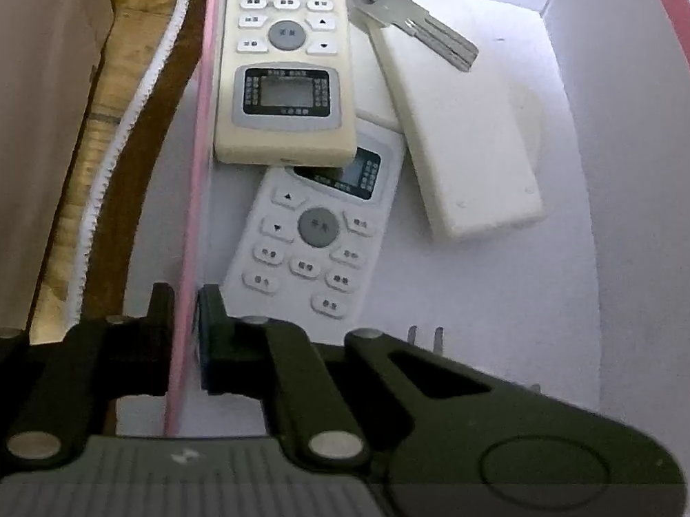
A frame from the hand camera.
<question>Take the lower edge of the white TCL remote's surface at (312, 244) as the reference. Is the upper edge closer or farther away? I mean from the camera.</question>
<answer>farther away</answer>
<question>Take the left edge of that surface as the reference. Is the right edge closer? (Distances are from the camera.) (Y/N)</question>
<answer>N</answer>
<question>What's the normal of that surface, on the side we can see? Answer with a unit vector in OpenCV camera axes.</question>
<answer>[0.29, -0.21, -0.93]</answer>
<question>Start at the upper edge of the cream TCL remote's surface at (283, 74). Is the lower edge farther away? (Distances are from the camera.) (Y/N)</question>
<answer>N</answer>
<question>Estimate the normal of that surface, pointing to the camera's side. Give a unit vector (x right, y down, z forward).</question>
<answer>[0.17, -0.24, -0.95]</answer>
